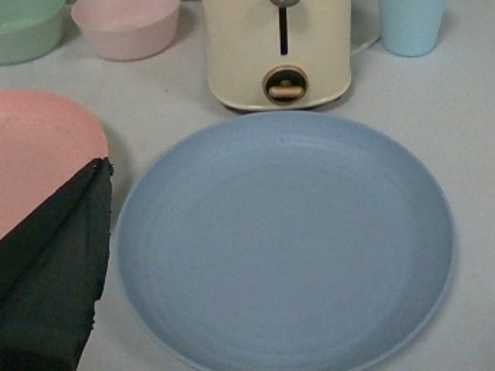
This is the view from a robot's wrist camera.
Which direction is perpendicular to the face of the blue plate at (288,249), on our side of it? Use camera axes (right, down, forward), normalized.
[-0.06, -0.70, -0.72]
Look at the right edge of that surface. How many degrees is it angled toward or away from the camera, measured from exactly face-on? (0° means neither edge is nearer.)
1 degree toward.
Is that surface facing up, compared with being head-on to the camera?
Yes.
